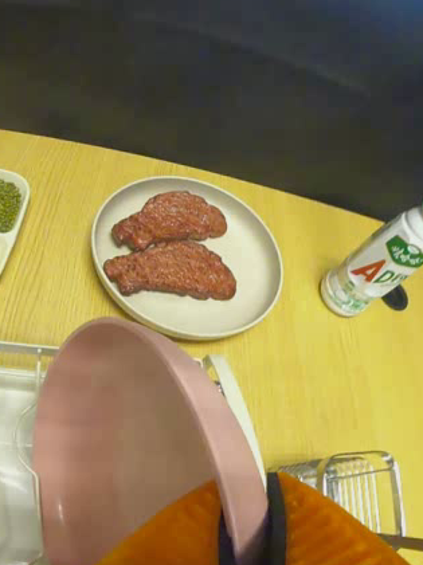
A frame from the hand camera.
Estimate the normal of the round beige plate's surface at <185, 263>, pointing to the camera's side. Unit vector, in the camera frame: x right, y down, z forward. x=0.37, y=-0.51, z=-0.77
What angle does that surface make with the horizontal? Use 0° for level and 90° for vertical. 1°
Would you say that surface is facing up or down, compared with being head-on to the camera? up
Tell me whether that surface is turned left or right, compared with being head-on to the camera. right
